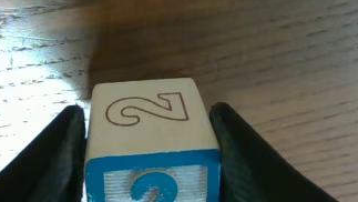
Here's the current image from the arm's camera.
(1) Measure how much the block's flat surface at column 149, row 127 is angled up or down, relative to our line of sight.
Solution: 49 degrees up
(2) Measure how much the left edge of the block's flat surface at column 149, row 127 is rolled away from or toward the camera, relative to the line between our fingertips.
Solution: 2 degrees away
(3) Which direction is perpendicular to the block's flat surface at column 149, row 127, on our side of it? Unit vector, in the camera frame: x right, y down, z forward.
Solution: (0.02, -0.79, -0.61)
